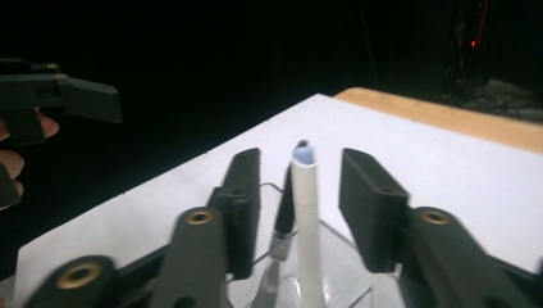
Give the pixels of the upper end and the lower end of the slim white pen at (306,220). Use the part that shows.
(301,143) and (312,307)
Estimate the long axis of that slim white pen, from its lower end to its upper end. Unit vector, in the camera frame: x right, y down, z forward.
[-0.08, -0.99, -0.13]
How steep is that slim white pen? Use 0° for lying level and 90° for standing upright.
64 degrees.
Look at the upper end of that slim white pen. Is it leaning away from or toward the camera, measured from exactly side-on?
Toward.
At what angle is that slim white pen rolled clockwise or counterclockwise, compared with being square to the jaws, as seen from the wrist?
5 degrees counterclockwise.
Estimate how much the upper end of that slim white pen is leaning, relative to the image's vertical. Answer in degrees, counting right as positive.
-4
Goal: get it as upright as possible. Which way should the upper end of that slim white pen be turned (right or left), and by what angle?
Turn it 6 degrees left.
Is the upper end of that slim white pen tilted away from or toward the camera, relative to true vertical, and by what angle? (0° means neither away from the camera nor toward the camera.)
25 degrees away.
